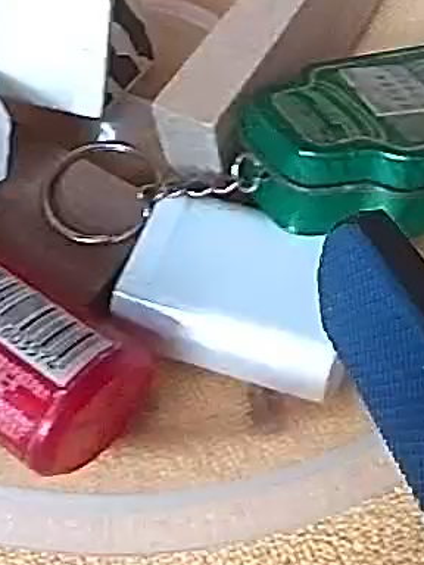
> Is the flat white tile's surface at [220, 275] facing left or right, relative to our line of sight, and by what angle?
Left by 3°.
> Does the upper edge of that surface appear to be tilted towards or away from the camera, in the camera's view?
Away from the camera.
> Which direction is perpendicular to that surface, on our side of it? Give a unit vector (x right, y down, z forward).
(-0.06, -0.44, -0.90)
